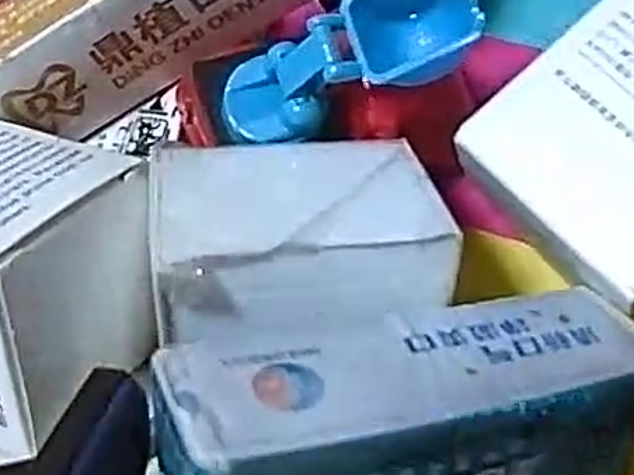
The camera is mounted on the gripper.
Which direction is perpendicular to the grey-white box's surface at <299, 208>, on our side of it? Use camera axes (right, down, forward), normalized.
[0.00, -0.81, -0.58]
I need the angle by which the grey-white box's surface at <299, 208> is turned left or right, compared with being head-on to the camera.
Left by 1 degree
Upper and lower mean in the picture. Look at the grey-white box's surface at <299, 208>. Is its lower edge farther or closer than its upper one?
Closer
